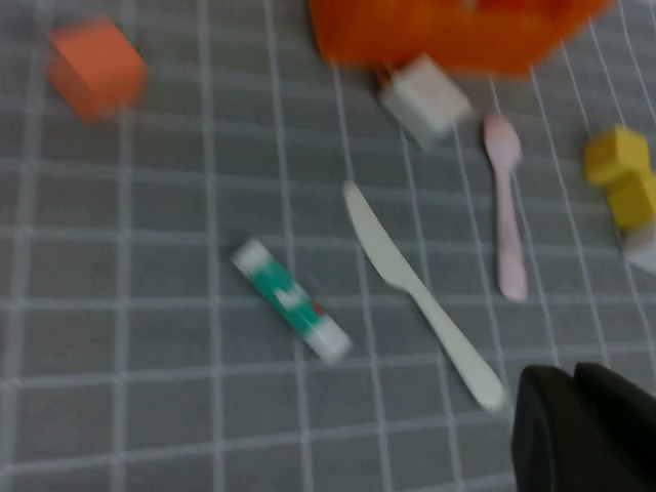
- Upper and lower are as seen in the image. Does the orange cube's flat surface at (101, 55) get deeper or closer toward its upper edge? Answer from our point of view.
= deeper
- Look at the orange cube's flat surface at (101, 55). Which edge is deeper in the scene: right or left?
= right
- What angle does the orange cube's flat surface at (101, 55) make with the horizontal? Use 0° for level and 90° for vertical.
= 3 deg
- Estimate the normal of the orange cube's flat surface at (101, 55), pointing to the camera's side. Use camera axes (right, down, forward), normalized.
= x=0.40, y=-0.43, z=-0.81
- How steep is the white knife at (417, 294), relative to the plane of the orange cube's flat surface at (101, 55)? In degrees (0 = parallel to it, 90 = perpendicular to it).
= 2 deg
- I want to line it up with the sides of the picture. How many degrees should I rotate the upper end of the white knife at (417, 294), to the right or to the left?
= turn it right by 37 deg
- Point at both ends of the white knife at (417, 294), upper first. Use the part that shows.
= (337, 189) and (503, 407)
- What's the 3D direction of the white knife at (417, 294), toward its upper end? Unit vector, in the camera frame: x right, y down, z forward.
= x=-0.60, y=-0.80, z=0.09
